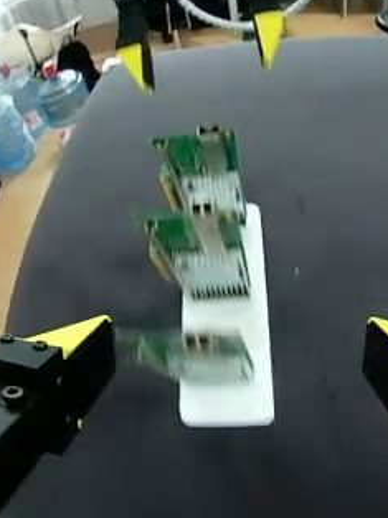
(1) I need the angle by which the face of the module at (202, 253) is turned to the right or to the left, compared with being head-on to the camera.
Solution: 3° to the left
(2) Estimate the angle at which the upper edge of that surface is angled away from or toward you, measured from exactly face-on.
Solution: 58° toward me
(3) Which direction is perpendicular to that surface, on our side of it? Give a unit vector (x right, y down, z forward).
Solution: (-0.04, 0.85, -0.52)
